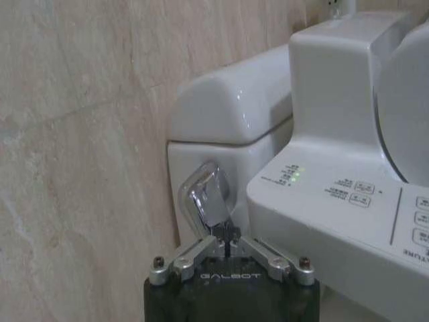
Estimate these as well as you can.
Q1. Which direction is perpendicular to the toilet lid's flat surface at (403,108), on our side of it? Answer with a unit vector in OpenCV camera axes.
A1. (-0.70, 0.34, -0.63)

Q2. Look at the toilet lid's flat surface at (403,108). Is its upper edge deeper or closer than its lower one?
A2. Closer.

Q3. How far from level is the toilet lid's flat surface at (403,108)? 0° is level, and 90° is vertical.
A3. 86 degrees.

